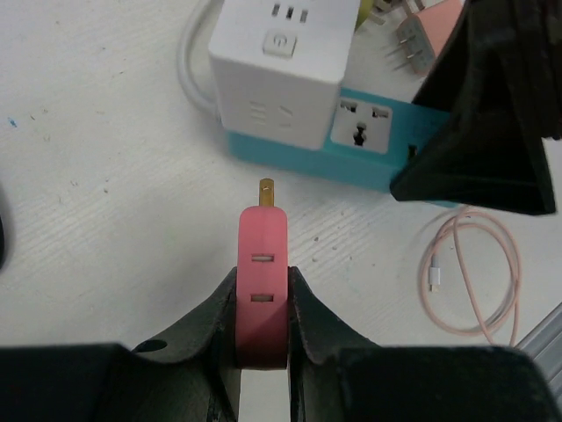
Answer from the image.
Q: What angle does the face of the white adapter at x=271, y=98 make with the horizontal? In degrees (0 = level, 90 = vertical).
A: 76 degrees.
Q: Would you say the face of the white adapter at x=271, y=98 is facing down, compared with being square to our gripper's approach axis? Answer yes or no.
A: Yes.
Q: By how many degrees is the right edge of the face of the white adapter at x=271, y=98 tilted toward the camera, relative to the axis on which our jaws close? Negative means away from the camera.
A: 10
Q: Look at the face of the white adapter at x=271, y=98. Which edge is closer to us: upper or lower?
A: Upper.
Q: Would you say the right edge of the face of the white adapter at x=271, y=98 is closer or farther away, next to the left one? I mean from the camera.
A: Closer.
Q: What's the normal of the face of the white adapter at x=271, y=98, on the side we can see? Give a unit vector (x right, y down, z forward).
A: [-0.19, 0.93, -0.32]
